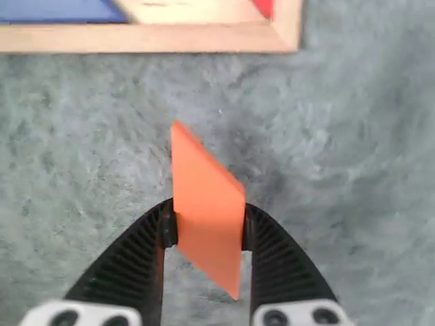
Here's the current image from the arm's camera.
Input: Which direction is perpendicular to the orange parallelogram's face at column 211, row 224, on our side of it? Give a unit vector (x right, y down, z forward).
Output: [-0.20, 0.40, -0.89]
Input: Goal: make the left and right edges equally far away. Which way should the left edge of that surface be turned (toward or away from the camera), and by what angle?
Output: turn it 15° toward the camera
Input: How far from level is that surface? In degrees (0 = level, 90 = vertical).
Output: 12°
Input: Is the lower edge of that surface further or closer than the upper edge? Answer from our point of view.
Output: further
